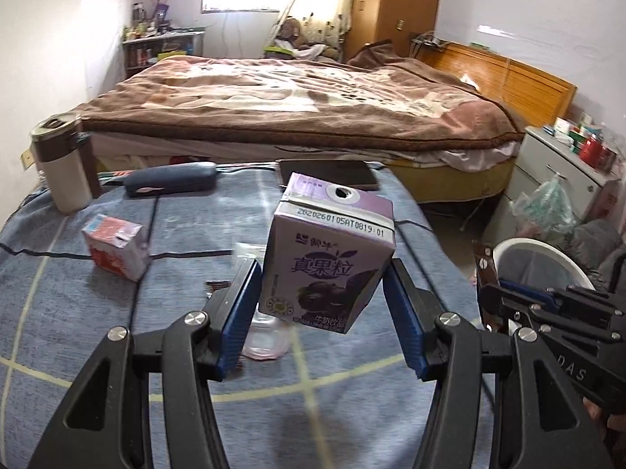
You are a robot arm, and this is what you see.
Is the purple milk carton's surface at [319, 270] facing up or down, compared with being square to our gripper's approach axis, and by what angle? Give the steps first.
Normal (right, down, forward): (-0.15, 0.61, -0.78)
Fingers: (0.02, -0.40, 0.92)
Result: 14 degrees down
